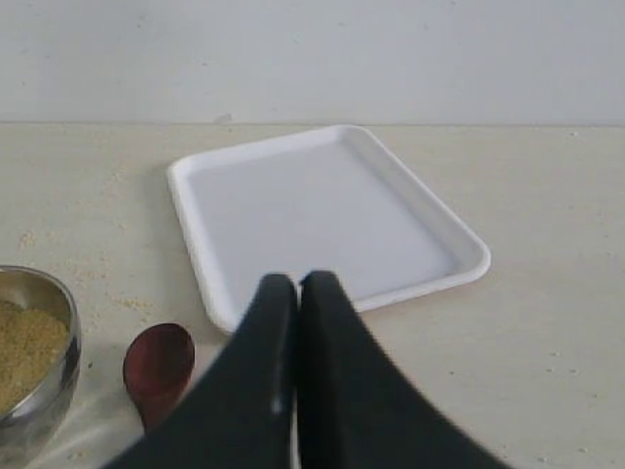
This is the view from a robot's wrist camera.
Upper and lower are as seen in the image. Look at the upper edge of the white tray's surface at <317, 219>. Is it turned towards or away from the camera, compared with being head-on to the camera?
away
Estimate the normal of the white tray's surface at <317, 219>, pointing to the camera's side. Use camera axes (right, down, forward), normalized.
x=-0.05, y=-0.83, z=-0.55
